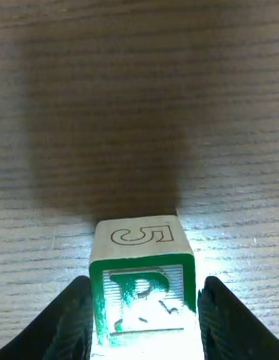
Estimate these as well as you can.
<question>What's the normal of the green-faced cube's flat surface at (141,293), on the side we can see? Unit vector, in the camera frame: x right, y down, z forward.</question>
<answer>(0.05, 0.09, -0.99)</answer>
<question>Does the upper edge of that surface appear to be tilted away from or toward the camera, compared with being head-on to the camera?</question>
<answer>toward the camera</answer>
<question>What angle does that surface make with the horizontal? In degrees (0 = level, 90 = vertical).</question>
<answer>9°</answer>
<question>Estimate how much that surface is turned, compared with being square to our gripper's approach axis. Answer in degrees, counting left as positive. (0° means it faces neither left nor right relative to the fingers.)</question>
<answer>-4</answer>
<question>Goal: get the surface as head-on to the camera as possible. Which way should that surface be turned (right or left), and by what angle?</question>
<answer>turn it left by 4°</answer>
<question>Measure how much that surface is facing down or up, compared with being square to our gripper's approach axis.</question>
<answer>up by 21°</answer>
